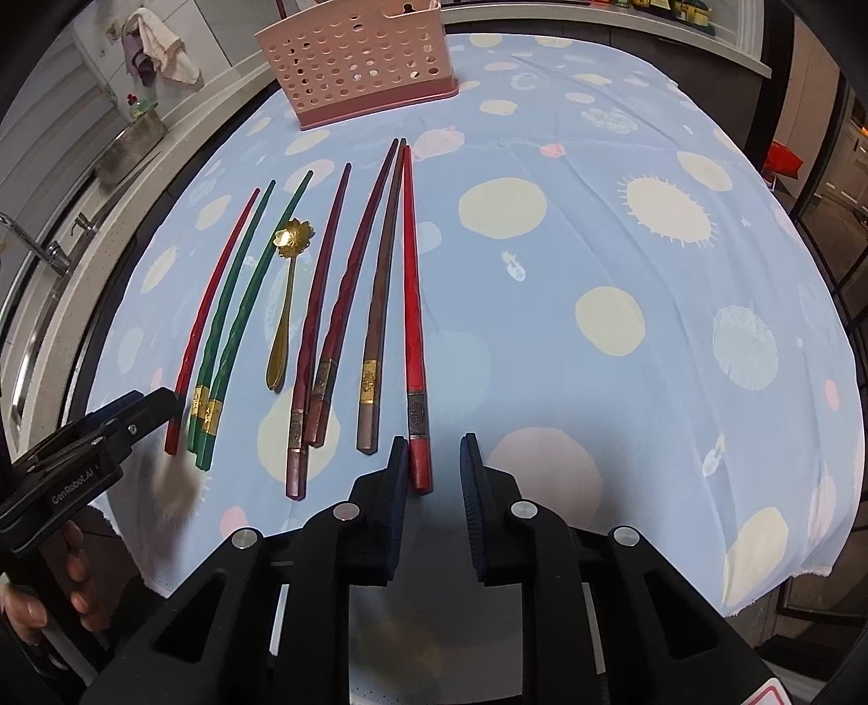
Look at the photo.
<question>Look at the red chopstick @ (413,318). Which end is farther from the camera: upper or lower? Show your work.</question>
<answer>Ends: upper (407,145); lower (423,493)
Axis, lower to upper (right, down, forward): [-0.07, -0.88, 0.46]
Result: The upper end</answer>
